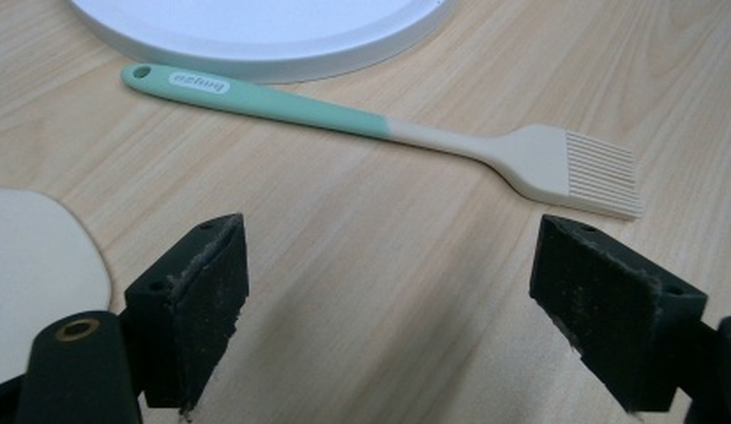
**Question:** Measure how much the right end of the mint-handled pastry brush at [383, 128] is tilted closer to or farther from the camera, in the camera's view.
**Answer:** 3 deg closer to the camera.

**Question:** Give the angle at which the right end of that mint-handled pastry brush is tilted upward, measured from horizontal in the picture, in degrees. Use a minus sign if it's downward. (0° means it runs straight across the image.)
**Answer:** -12

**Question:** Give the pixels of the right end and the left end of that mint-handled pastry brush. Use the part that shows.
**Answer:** [649, 187] and [122, 71]

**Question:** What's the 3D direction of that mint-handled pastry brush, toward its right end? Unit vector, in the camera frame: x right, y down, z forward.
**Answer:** [0.97, 0.23, -0.03]

